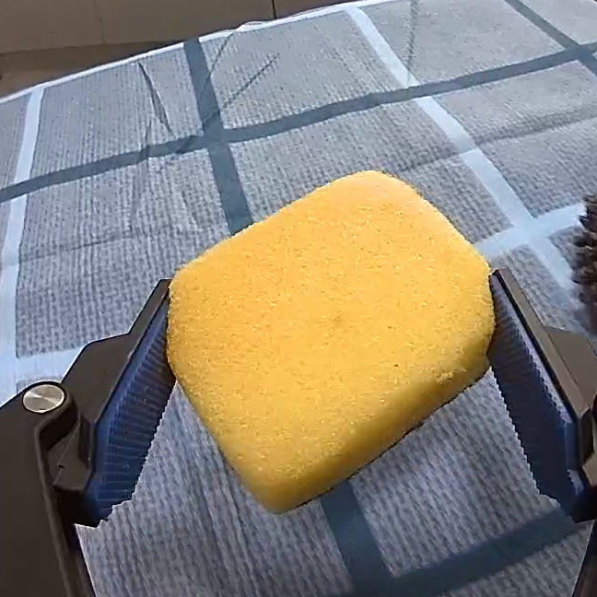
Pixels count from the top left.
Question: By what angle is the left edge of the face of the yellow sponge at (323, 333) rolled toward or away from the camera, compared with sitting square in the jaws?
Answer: Away by 1 degree

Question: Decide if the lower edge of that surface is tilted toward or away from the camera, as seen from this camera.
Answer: Toward

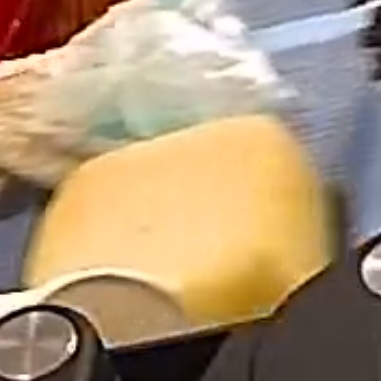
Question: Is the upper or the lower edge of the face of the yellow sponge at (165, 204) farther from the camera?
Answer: Upper

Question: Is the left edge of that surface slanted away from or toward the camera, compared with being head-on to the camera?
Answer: Away

